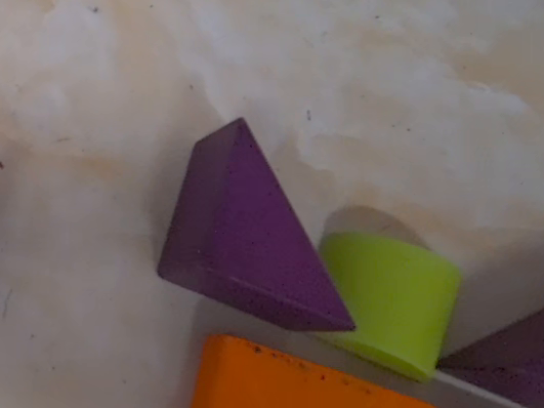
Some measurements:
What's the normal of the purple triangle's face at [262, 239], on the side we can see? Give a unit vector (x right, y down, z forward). [0.49, -0.16, -0.86]
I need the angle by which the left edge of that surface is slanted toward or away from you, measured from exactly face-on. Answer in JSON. {"direction": "toward", "degrees": 29}
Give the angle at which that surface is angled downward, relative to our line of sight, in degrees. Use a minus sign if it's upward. -8
